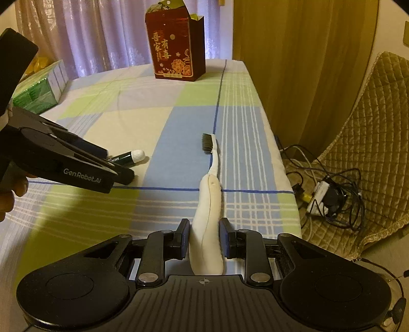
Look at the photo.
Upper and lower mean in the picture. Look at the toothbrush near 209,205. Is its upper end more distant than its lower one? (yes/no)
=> Yes
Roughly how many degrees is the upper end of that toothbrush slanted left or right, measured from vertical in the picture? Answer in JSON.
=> {"direction": "right", "degrees": 6}
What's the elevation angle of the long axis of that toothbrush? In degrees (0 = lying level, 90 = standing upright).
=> 17 degrees
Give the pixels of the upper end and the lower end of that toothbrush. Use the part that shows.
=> 216,134 and 200,275
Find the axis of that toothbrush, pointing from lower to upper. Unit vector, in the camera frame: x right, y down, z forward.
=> [0.09, -0.51, 0.86]
